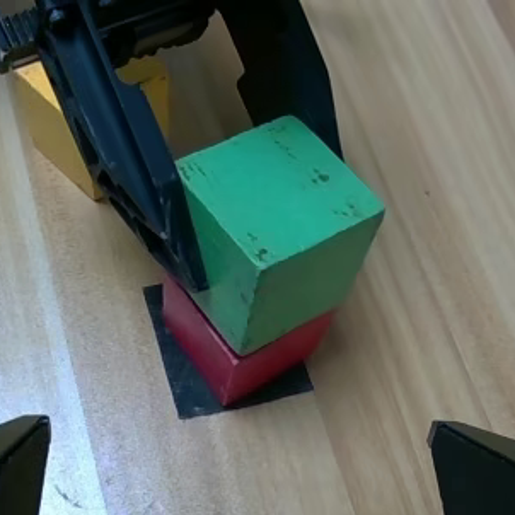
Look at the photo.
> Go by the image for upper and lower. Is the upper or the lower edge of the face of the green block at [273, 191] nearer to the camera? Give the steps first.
Normal (right, down, forward): x=0.15, y=-0.67, z=-0.73
Result: lower
